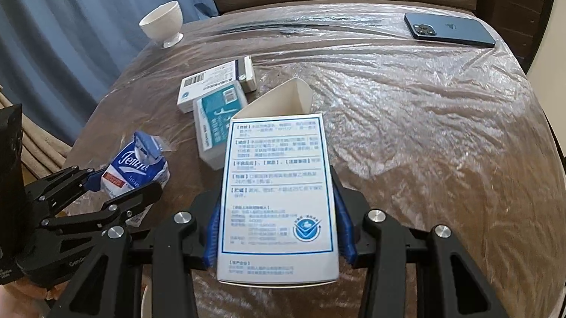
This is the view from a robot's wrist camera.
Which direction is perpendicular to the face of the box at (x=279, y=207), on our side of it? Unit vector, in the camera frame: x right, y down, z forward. x=-0.07, y=-0.44, z=-0.89
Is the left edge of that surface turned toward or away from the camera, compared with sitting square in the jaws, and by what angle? 5° away from the camera
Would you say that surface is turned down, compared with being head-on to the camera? No
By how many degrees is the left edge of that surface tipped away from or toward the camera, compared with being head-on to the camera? 5° away from the camera
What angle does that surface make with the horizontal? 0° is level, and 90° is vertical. 9°
